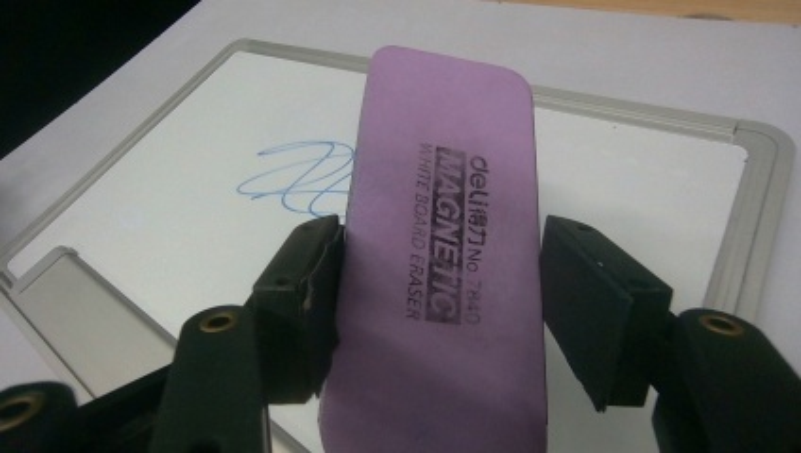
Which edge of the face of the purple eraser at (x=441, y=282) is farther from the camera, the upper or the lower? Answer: the upper edge
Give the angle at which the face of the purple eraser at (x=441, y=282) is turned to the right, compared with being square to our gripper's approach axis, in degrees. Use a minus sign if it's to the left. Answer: 4
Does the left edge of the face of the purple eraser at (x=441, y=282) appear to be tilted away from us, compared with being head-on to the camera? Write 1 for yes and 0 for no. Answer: 0
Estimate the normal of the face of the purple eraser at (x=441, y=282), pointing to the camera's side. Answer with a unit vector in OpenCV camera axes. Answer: x=0.07, y=-0.33, z=-0.94
